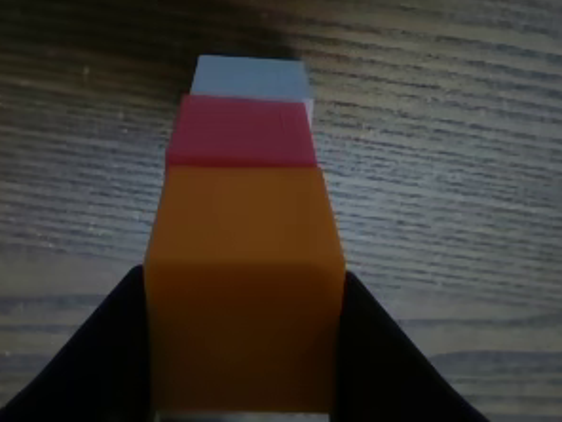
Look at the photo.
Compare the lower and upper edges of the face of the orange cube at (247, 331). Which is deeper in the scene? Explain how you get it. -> Normal (right, down, forward): (0.03, 0.37, -0.93)
Result: the lower edge
